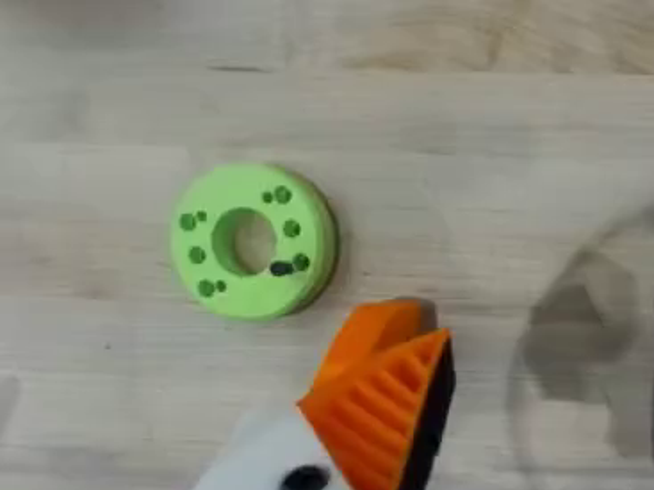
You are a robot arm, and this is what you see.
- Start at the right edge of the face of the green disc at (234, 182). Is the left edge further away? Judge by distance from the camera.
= Yes
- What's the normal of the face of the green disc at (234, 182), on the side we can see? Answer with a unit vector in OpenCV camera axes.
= [-0.43, -0.04, -0.90]
